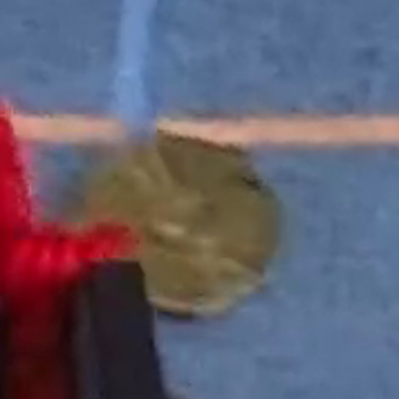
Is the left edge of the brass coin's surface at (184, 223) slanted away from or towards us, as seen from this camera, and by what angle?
0°
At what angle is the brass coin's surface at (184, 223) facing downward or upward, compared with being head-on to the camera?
Up by 29°
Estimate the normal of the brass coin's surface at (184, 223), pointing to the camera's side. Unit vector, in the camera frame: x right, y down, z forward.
[0.00, -0.51, -0.86]
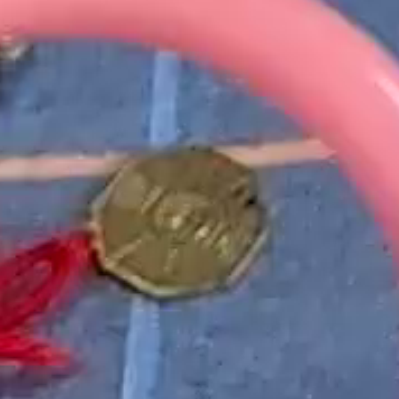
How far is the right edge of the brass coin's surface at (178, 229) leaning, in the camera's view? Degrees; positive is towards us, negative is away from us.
8
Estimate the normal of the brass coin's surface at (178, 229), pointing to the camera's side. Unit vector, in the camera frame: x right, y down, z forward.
[-0.11, -0.51, -0.85]
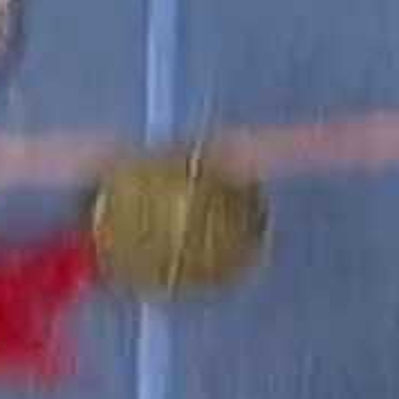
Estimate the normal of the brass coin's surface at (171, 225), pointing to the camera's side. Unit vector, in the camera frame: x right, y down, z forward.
[-0.26, -0.13, -0.96]
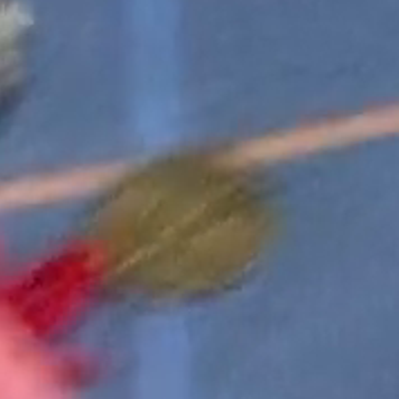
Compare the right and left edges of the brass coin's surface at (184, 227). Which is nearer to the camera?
Right
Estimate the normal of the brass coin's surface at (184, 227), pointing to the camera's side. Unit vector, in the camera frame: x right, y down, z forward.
[-0.19, -0.59, -0.79]
